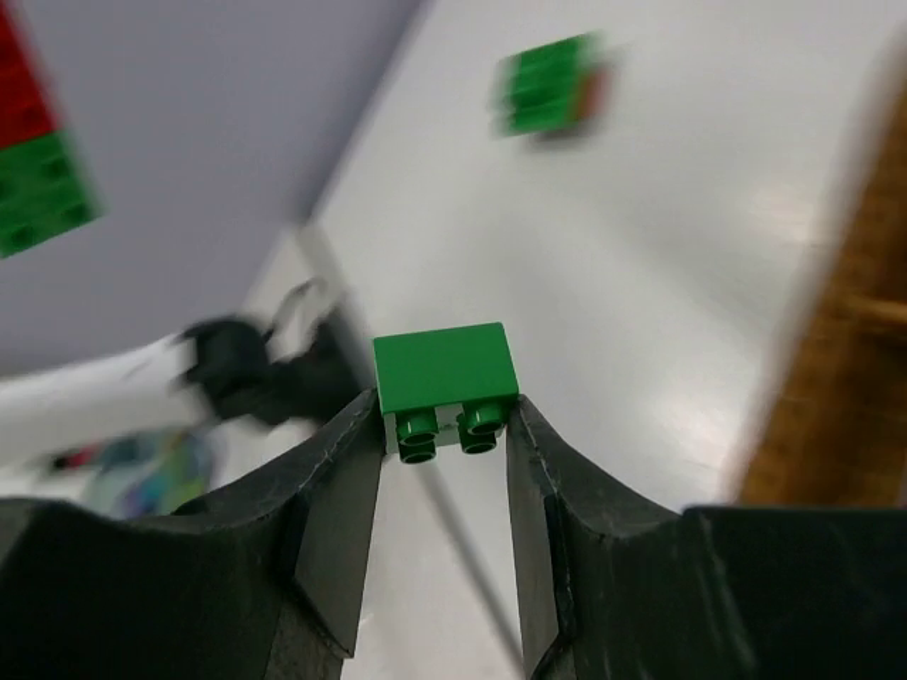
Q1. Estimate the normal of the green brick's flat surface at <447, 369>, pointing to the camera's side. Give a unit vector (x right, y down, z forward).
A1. [0.02, -0.51, -0.86]

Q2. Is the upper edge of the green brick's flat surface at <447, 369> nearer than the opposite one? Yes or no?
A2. no

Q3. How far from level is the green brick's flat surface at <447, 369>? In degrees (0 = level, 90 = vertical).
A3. 51°

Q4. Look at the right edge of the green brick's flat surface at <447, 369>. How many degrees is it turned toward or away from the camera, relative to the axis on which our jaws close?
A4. 3° away

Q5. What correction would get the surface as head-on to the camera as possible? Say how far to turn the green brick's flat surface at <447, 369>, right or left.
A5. turn it 1° left

